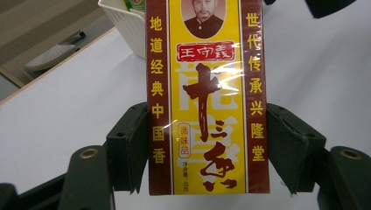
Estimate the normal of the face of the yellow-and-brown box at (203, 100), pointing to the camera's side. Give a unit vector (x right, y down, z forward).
(-0.05, -0.02, -1.00)

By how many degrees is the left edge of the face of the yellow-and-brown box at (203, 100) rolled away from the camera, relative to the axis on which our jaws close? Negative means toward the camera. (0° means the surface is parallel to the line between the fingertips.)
3

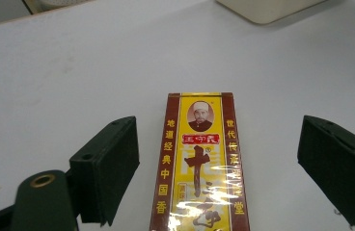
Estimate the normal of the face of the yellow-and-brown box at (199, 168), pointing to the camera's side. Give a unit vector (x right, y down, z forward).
(-0.08, -0.63, -0.77)

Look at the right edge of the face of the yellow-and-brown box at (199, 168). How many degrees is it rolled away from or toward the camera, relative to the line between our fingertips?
toward the camera by 1°

